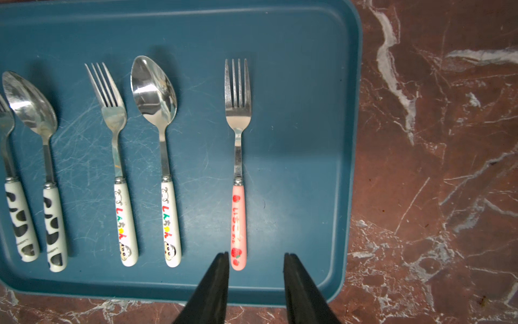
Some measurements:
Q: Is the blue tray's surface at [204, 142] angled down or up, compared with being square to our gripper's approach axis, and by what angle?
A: Up by 18 degrees
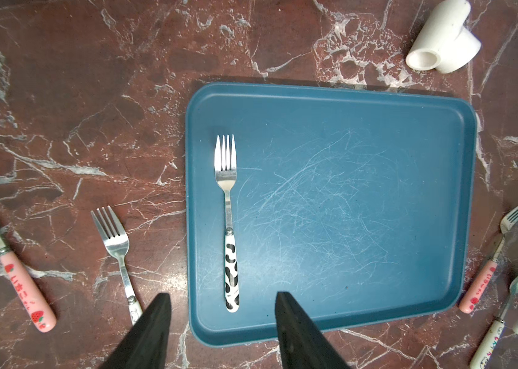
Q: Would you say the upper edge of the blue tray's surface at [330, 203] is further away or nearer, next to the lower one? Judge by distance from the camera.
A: Nearer
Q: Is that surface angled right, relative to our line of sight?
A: Yes
